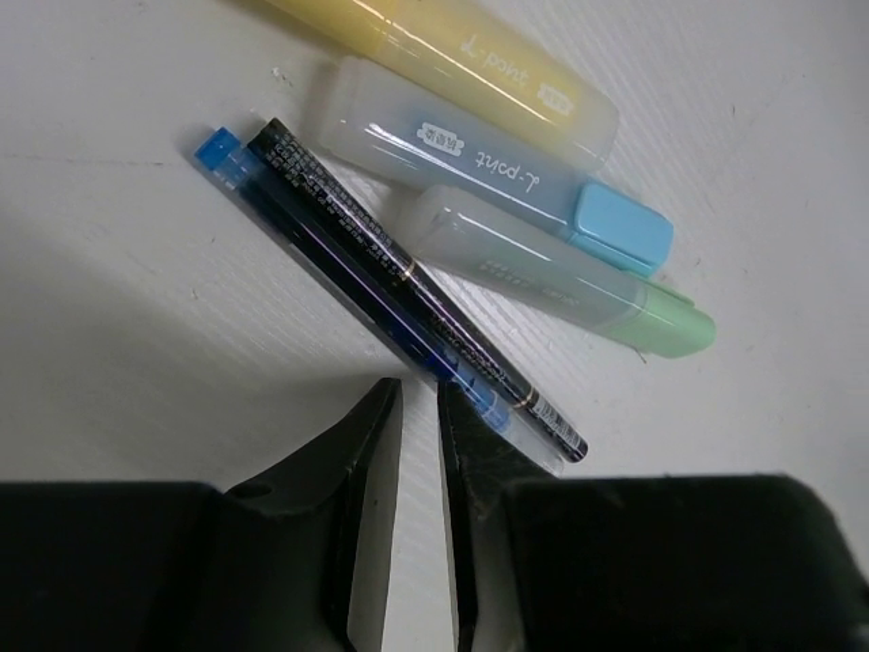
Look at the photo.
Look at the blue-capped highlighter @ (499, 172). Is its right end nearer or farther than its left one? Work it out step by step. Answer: Ends: right (669, 253); left (327, 91)
Axis, left to right (right, down, forward): (0.86, 0.25, 0.44)
Result: Farther.
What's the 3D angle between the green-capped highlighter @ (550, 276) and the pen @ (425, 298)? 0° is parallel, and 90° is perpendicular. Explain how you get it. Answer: Ends: right (709, 348); left (403, 210)
Axis, left to right (right, down, forward): (0.85, 0.29, 0.44)
Other ends: upper (260, 132); lower (583, 456)
Other axis, lower to upper: (-0.64, -0.62, -0.45)
Result: 23°.
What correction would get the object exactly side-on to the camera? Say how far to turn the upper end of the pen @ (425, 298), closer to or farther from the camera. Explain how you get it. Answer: Ends: upper (260, 132); lower (583, 456)
Axis, lower to upper (right, down, forward): (-0.64, -0.62, -0.45)
Result: Turn it farther from the camera by 29°.
